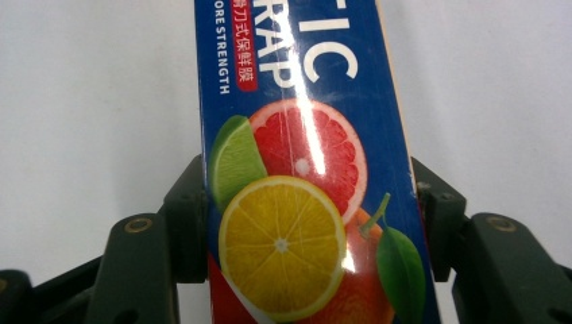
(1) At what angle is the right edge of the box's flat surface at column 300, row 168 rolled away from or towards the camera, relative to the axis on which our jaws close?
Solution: towards the camera by 1°
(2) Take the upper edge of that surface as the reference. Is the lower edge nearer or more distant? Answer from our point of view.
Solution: nearer
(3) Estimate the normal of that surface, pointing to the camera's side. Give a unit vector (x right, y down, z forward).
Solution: x=0.00, y=-0.17, z=-0.99
